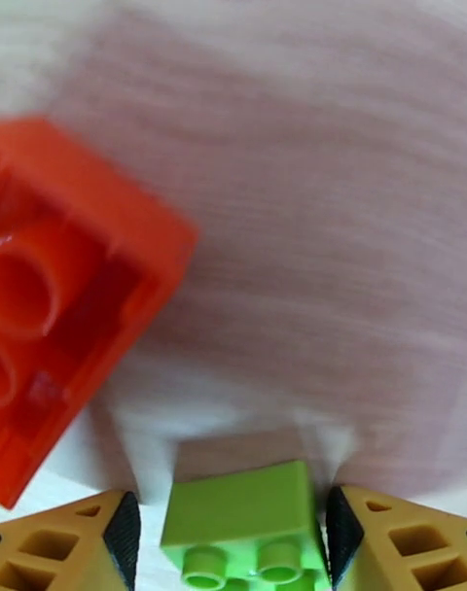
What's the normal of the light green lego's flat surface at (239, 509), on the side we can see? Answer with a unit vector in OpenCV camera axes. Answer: [-0.34, -0.83, -0.44]
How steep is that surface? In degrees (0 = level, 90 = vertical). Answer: 86 degrees
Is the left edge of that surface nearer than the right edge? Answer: No
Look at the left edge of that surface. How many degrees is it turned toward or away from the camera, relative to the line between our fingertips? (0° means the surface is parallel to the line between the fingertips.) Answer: 20 degrees away from the camera
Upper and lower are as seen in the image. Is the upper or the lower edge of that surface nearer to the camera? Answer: The lower edge
